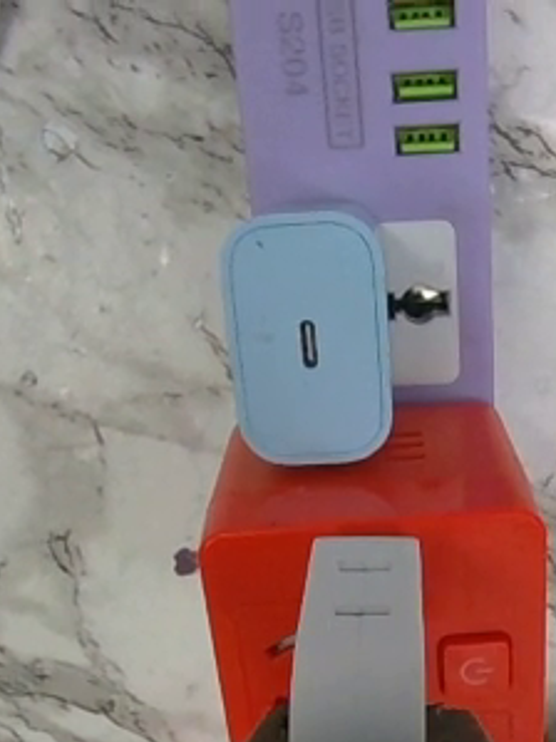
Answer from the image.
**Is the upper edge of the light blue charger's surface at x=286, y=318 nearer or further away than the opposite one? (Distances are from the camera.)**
Nearer

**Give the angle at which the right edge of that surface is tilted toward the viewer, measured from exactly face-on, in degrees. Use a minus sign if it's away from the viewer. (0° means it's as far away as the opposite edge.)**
6

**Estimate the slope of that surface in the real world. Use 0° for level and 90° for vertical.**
2 degrees

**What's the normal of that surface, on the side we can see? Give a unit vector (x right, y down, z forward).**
(-0.11, 0.20, -0.97)

